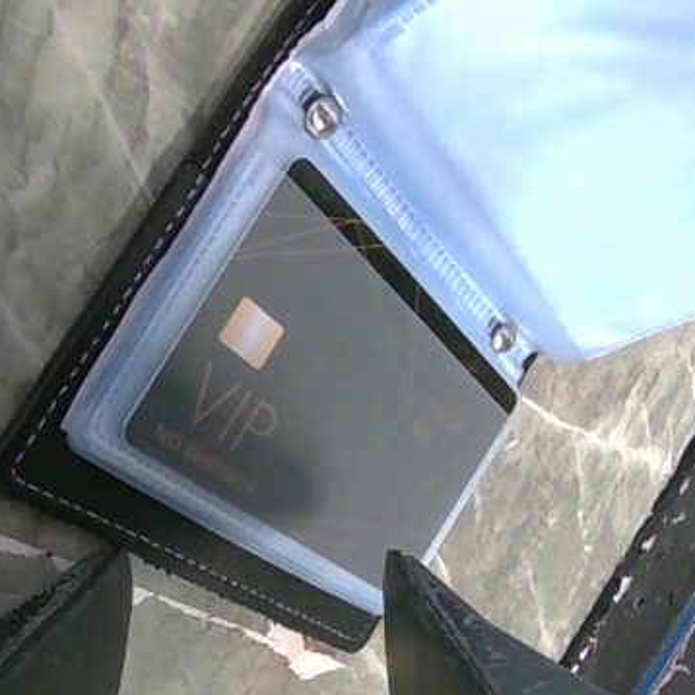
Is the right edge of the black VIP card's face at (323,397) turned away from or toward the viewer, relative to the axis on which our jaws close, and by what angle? 37 degrees away
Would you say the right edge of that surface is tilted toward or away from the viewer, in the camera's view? away
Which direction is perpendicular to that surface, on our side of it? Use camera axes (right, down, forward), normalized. x=0.64, y=0.24, z=-0.73
